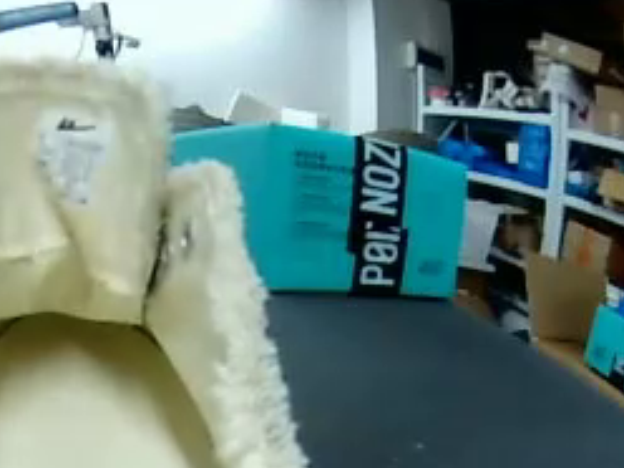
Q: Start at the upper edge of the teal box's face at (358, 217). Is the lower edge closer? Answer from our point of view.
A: no
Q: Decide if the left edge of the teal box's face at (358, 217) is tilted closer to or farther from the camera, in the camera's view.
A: closer
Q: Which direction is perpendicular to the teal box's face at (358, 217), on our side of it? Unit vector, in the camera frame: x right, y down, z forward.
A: [0.49, 0.16, -0.86]
